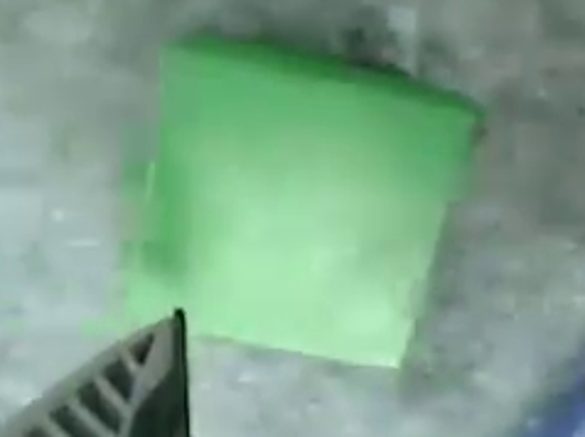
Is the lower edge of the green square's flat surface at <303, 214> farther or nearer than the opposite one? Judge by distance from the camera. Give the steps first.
Normal (right, down, forward): x=-0.04, y=0.40, z=-0.92
Result: Farther.

